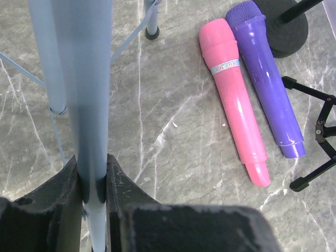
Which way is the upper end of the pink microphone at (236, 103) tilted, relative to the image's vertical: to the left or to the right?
To the left
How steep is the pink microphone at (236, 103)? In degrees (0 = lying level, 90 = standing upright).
4 degrees
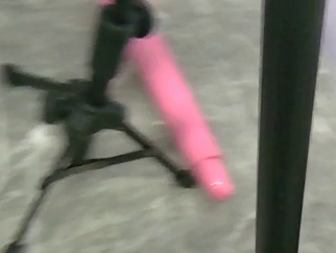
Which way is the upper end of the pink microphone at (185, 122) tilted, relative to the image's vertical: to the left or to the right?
To the left
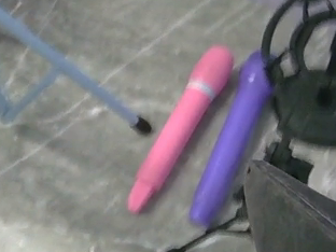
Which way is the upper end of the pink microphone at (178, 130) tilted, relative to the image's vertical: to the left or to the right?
To the right
